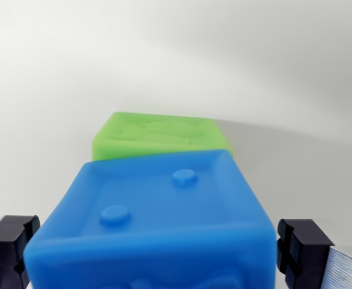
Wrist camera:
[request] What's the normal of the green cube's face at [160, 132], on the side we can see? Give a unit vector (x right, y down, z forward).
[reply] (0.09, -0.94, -0.33)
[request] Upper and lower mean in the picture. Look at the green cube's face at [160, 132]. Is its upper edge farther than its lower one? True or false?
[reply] true
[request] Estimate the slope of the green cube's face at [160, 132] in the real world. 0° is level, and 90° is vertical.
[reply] 88°
